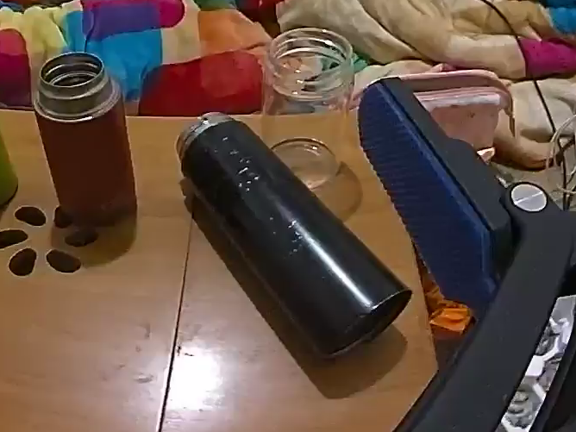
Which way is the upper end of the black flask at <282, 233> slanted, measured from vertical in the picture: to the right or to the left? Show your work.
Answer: Ends: upper <194, 122>; lower <370, 339>
Result: Left
